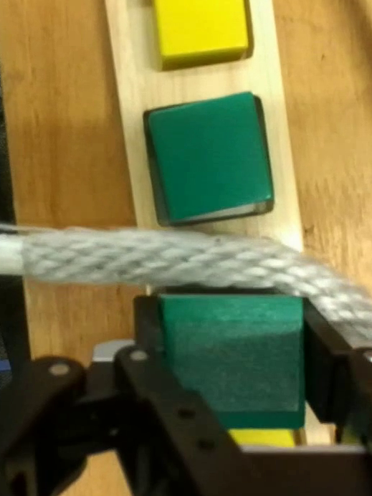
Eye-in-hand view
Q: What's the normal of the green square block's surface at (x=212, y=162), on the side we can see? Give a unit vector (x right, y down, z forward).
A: x=0.11, y=0.01, z=-0.99
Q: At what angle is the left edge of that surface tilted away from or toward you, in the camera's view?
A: Toward by 9°
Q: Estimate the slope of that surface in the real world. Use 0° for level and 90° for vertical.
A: 2°
